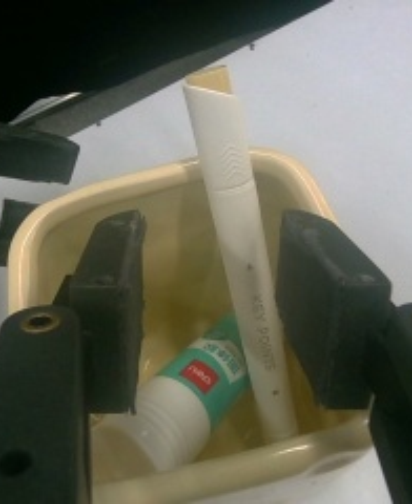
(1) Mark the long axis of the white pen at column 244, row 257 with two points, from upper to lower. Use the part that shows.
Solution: column 210, row 78 and column 278, row 440
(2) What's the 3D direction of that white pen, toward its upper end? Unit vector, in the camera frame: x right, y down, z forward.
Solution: x=-0.20, y=-0.89, z=-0.41
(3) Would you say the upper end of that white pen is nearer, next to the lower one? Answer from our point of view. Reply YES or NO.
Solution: YES
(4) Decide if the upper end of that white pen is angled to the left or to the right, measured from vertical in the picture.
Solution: left
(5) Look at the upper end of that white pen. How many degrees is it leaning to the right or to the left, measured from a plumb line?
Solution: left by 8 degrees
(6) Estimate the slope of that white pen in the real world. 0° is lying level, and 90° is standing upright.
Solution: 57 degrees
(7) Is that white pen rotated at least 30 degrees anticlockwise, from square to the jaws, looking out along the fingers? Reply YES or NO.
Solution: NO
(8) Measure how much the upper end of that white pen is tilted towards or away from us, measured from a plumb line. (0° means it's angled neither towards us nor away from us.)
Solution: away by 32 degrees
